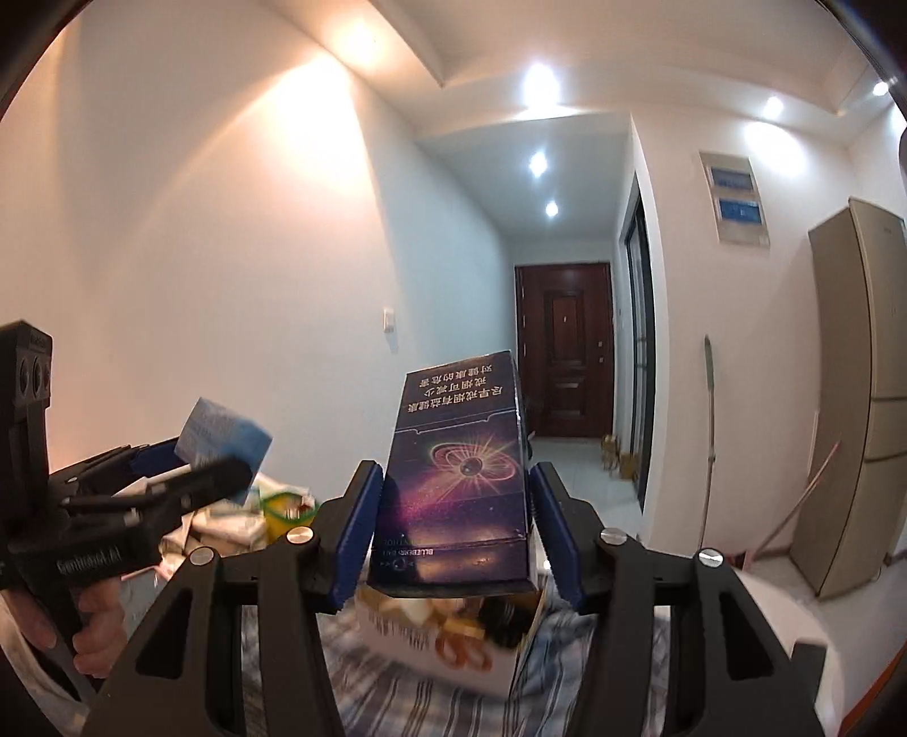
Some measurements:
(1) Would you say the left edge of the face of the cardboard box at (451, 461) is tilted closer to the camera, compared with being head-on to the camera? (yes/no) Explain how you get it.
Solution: Normal (right, down, forward): (-0.30, -0.70, -0.65)
Result: No
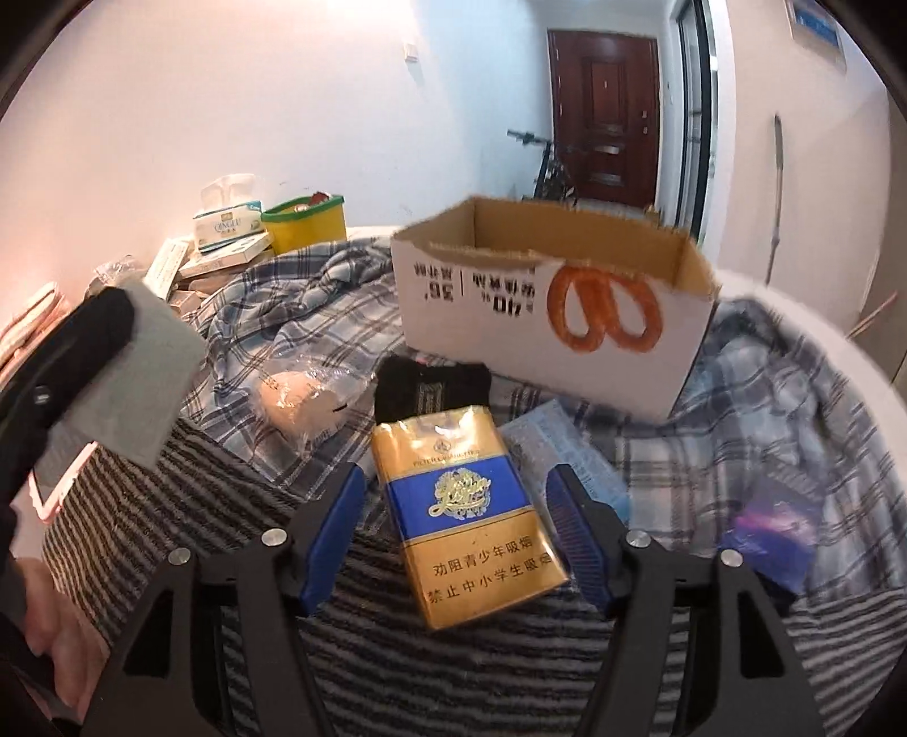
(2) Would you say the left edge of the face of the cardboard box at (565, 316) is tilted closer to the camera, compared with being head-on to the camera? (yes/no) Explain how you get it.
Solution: Normal (right, down, forward): (-0.51, 0.53, -0.67)
Result: No
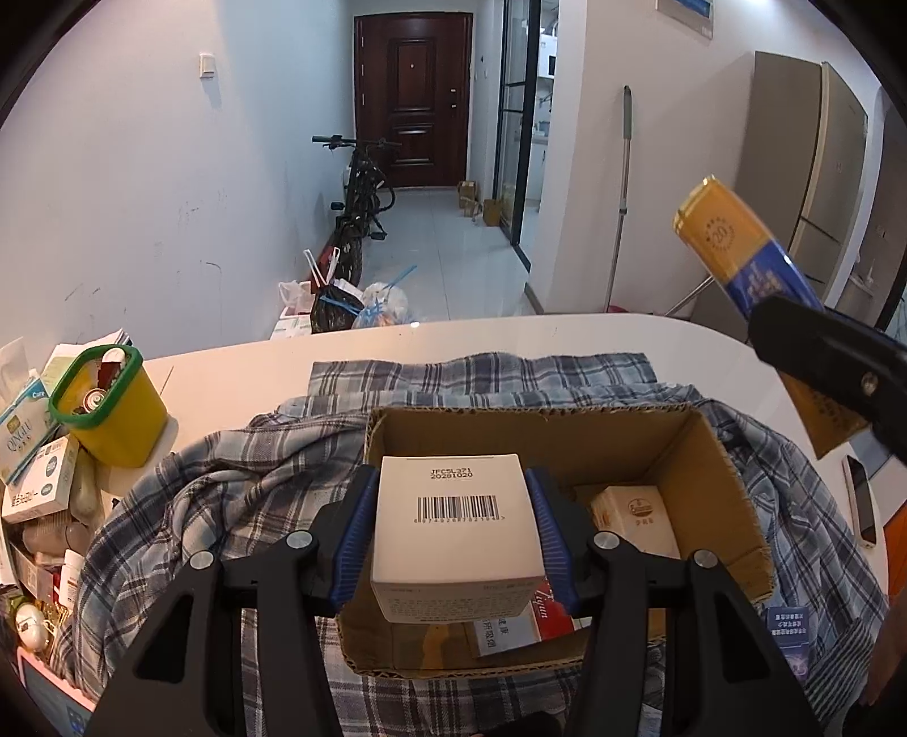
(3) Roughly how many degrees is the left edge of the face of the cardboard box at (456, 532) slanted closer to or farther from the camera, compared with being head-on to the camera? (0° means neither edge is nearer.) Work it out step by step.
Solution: Normal (right, down, forward): (0.02, -0.82, -0.57)
Result: Closer by 2 degrees
